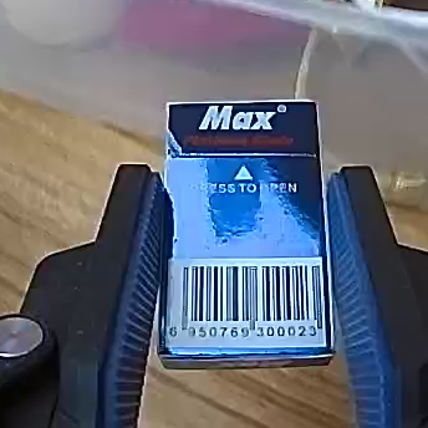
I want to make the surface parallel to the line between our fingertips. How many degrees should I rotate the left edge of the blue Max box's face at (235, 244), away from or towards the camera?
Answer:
turn it 1° away from the camera
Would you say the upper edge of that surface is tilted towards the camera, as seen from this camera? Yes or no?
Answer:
no
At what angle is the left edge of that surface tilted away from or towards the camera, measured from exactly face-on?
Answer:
1° towards
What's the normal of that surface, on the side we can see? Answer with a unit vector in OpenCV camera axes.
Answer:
x=0.00, y=-0.31, z=-0.95
